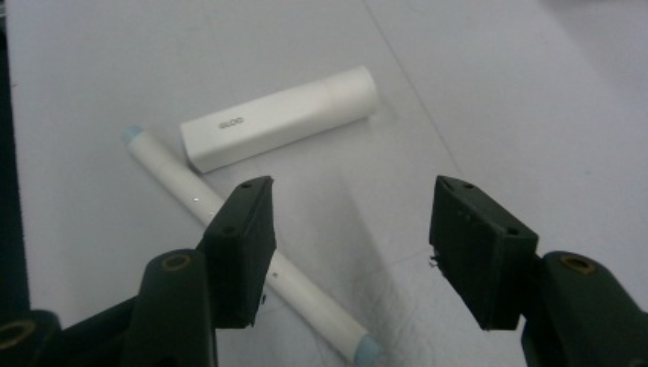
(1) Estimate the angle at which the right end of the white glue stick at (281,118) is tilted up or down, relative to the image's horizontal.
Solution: 18 degrees up.
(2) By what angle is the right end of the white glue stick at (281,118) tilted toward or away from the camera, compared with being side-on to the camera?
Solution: 4 degrees away.
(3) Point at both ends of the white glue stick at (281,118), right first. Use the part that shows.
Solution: (375,89) and (185,149)
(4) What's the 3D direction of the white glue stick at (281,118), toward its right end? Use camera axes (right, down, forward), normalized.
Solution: [0.94, -0.33, 0.12]
